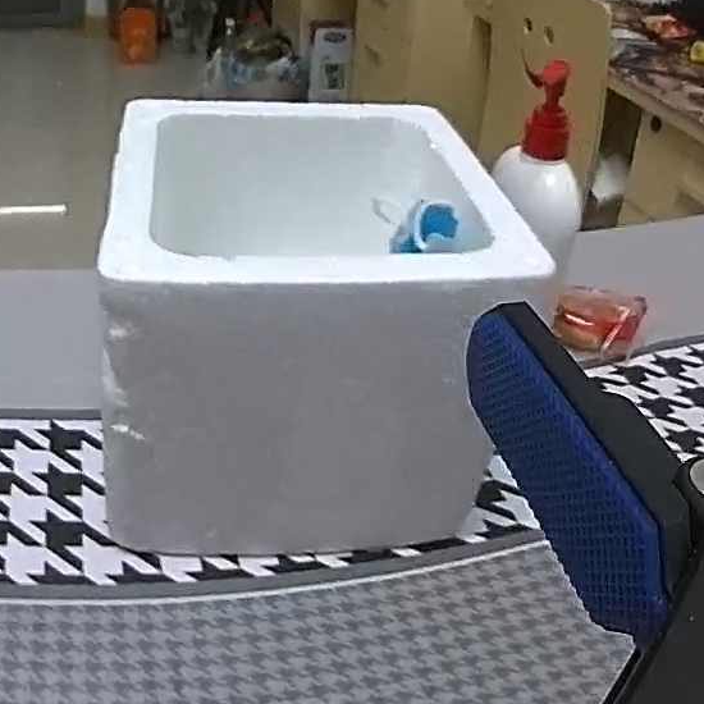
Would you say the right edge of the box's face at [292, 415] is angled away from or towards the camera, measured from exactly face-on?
away
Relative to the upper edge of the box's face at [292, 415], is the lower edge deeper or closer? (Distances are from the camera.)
deeper
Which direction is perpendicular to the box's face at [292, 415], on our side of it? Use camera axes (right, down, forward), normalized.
[0.19, 0.62, -0.76]
